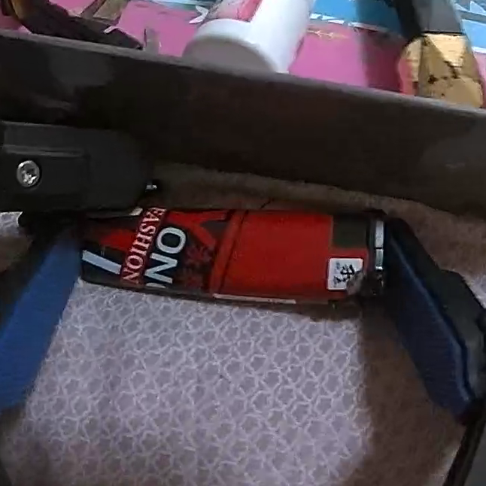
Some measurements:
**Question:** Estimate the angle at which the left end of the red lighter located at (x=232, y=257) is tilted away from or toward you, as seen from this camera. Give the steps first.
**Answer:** Ends: left (x=81, y=244); right (x=383, y=258)
Axis, right to left (right, down, forward): (-1.00, -0.04, 0.08)
Result: Away by 7 degrees

